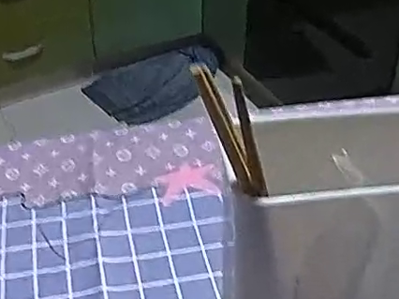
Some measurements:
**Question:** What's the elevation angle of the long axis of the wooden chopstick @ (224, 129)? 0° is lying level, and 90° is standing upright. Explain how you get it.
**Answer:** Ends: upper (197, 63); lower (250, 195)
Axis, lower to upper (right, down, forward): x=-0.31, y=-0.66, z=-0.69
Up: x=0.00, y=-0.78, z=-0.62
Result: 71 degrees

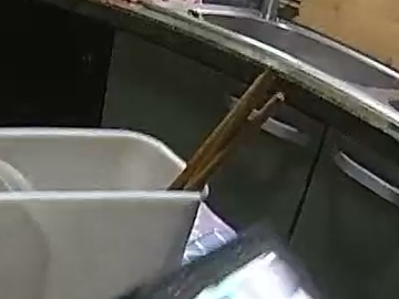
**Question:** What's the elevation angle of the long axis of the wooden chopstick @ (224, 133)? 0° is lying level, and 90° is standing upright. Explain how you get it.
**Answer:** Ends: lower (176, 194); upper (272, 72)
Axis, upper to lower (right, down, forward): x=-0.58, y=0.73, z=0.38
Up: x=0.26, y=-0.91, z=-0.33
Result: 69 degrees

